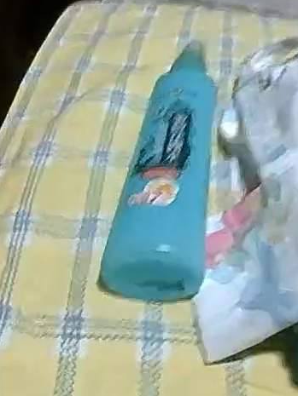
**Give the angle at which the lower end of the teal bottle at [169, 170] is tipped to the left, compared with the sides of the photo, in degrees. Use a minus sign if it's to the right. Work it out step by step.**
Ends: lower [148, 301]; upper [197, 42]
Result: 11

